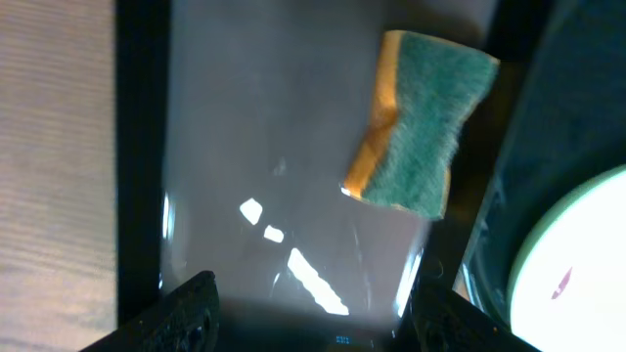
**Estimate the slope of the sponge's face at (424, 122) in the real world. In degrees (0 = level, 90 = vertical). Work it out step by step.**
Normal (right, down, forward): [-0.06, 0.29, -0.96]
Up: [-0.01, 0.28, -0.96]
Result: 3°.

